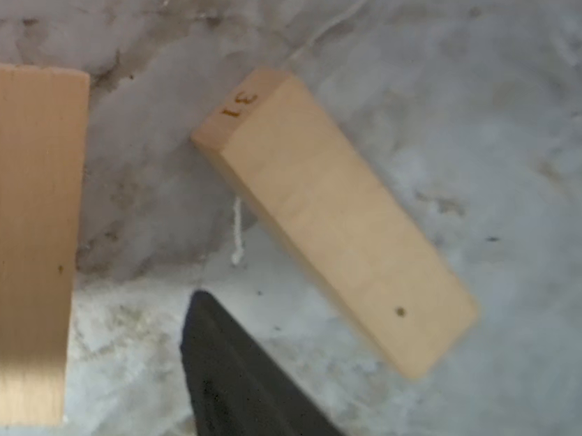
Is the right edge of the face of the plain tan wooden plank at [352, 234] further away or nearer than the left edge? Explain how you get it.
Normal (right, down, forward): (0.56, 0.32, -0.76)
Result: Further away
